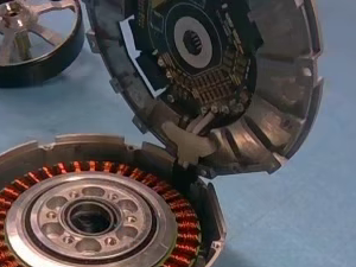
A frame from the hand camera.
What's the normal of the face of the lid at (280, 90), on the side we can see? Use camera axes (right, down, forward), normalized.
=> [-0.74, 0.45, -0.50]
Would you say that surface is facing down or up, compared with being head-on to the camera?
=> Down.
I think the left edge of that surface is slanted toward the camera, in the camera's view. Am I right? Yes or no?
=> No.
